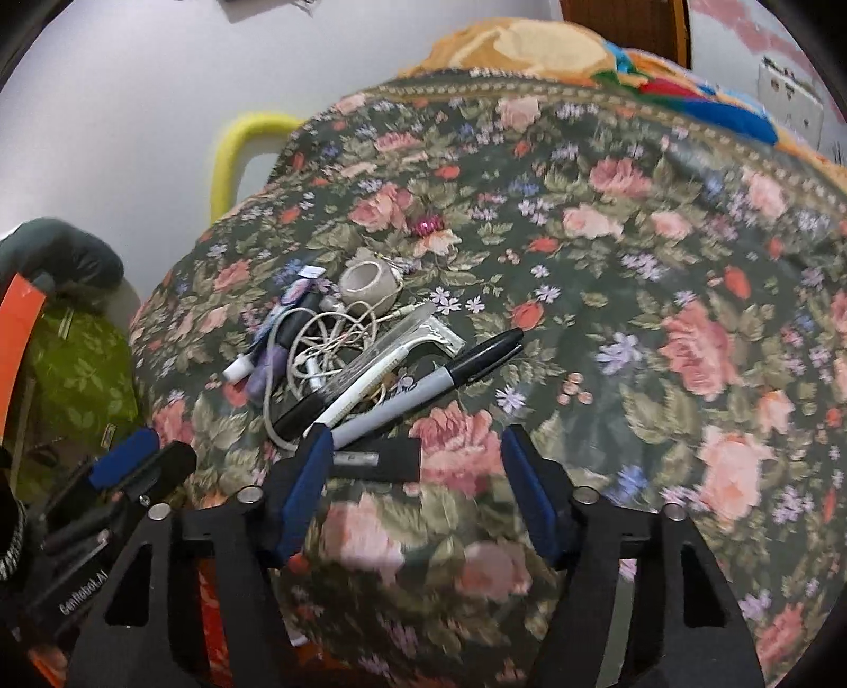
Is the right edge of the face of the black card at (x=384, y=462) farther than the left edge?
no
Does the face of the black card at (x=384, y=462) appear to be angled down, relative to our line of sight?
no
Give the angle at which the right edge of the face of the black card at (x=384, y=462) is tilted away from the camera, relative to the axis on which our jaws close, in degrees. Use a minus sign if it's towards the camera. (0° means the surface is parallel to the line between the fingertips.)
-11
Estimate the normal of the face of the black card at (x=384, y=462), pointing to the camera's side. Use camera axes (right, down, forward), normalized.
(-0.16, -0.51, -0.85)
